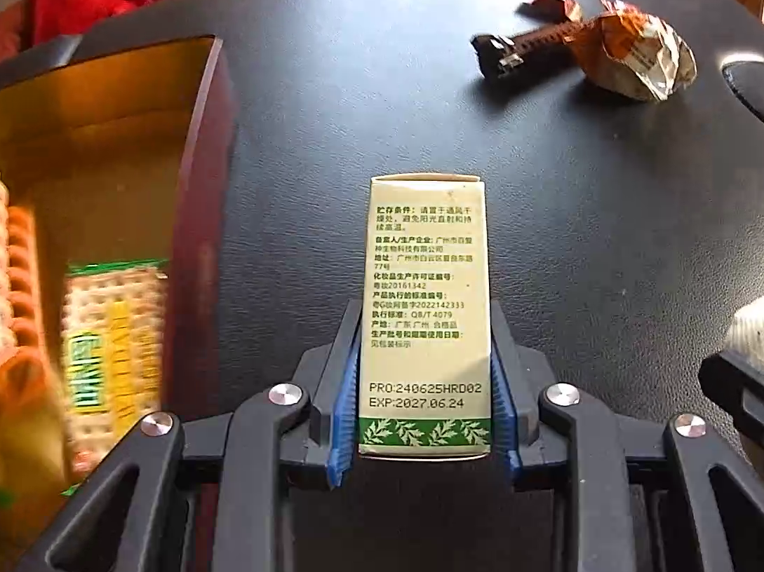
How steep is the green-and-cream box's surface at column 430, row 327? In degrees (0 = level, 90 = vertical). 12 degrees
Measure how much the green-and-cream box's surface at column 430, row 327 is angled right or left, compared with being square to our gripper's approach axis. 0 degrees
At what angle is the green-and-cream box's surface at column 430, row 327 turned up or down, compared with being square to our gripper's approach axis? 40 degrees up
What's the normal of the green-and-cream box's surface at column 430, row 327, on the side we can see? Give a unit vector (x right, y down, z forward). (-0.08, -0.23, -0.97)
